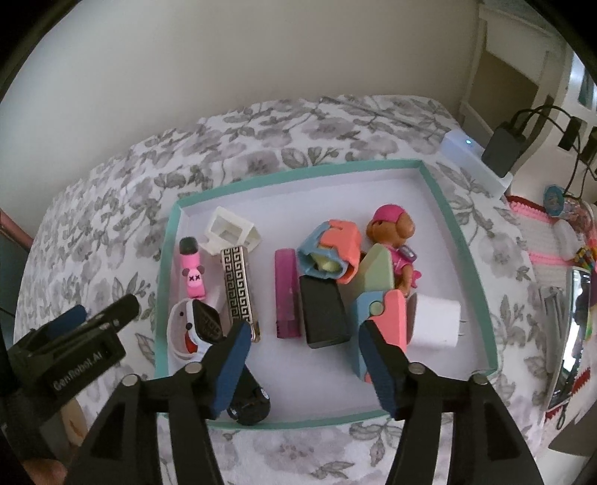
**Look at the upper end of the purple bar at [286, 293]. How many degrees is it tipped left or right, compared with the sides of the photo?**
Left by 3°.

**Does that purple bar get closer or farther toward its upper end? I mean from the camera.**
Farther.

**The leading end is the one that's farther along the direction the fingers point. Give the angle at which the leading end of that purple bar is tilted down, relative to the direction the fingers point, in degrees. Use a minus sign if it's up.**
-51

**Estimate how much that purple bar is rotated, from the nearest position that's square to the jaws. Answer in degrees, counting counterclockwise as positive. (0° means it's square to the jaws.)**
5

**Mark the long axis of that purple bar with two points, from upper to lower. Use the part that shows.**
[284, 248] and [289, 338]

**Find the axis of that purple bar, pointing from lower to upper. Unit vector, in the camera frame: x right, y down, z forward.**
[-0.06, -0.87, 0.49]

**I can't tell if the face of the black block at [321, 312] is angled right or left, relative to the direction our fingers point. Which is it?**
Left.

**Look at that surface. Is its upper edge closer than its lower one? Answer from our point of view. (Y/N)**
N

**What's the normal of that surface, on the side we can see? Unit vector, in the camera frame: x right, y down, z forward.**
[-0.14, -0.53, -0.84]

